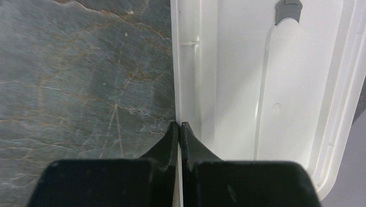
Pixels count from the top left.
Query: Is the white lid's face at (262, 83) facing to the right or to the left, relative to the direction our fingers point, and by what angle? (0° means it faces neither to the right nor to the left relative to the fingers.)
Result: Right by 23°
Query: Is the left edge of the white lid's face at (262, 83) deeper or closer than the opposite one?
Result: Closer
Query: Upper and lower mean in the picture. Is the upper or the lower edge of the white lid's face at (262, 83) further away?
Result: Lower
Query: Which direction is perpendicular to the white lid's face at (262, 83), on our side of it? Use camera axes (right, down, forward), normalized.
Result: x=0.33, y=0.28, z=-0.90
